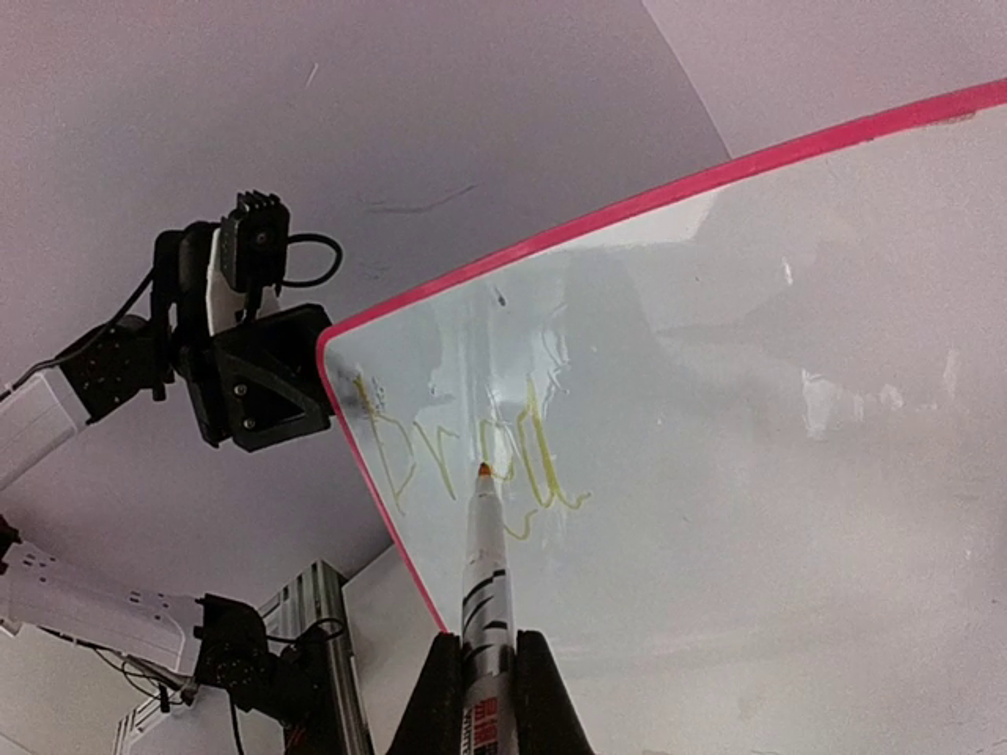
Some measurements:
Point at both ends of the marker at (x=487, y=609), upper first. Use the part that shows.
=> (x=486, y=464) and (x=487, y=754)
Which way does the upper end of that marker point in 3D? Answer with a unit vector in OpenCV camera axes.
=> x=-0.03, y=-0.41, z=0.91
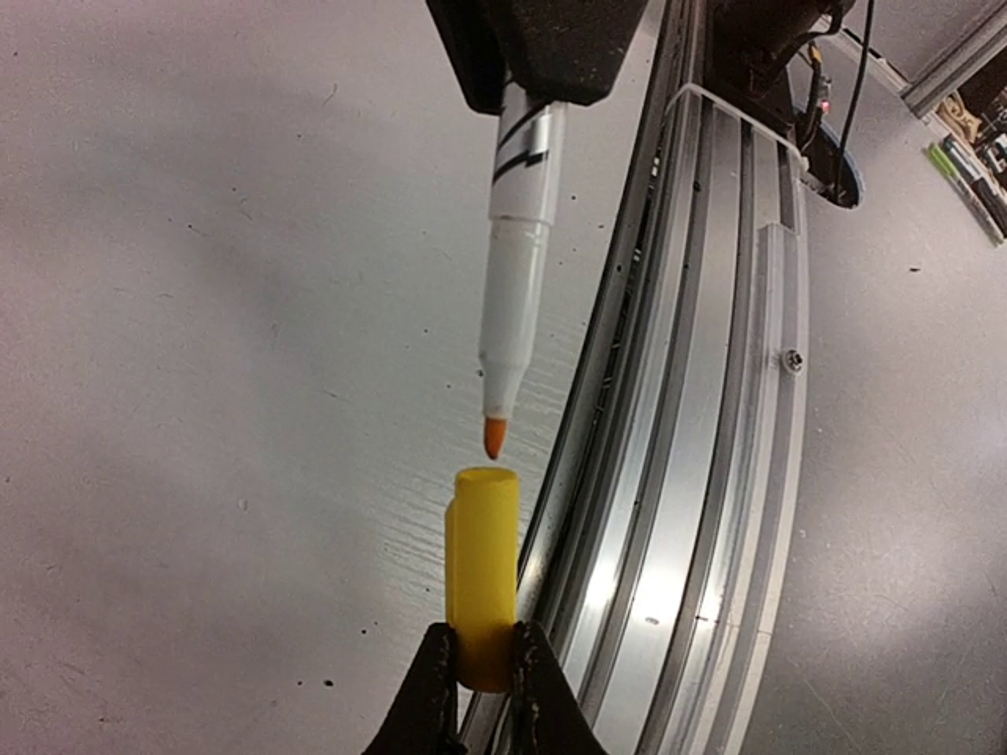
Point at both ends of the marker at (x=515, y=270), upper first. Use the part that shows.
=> (x=535, y=82) and (x=494, y=458)
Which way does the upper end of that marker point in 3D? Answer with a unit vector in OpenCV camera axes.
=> x=0.11, y=-0.97, z=-0.22
